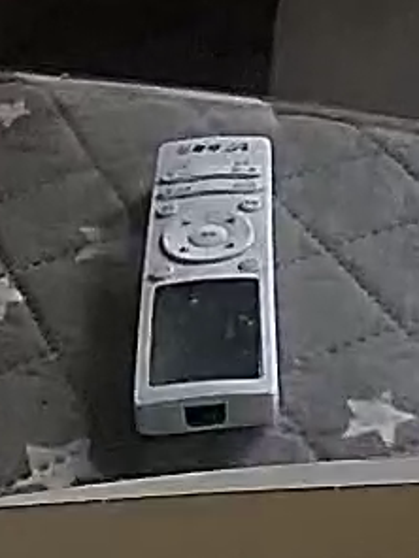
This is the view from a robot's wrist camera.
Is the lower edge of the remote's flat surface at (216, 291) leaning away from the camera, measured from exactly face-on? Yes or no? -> No
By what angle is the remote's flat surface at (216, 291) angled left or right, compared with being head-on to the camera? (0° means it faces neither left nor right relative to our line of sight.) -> Left by 3°
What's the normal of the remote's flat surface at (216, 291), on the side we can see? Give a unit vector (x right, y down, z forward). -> [-0.03, -0.83, -0.55]
